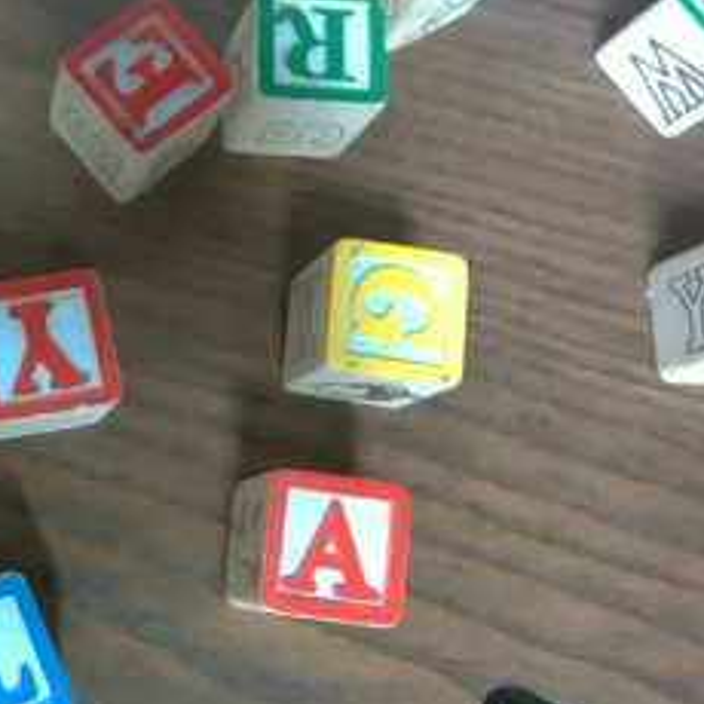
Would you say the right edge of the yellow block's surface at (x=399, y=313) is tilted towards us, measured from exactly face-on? no
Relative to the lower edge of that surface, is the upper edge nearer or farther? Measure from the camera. farther
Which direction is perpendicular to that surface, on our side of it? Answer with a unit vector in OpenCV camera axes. x=0.35, y=-0.20, z=-0.91
